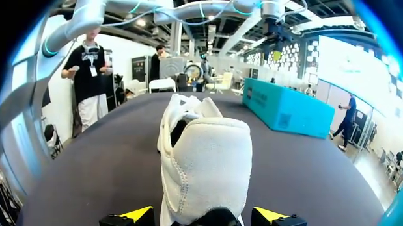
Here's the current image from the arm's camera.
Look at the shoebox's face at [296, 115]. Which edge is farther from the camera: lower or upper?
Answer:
Lower.
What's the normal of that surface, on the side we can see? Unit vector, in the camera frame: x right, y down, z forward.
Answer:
[0.01, 0.31, -0.95]
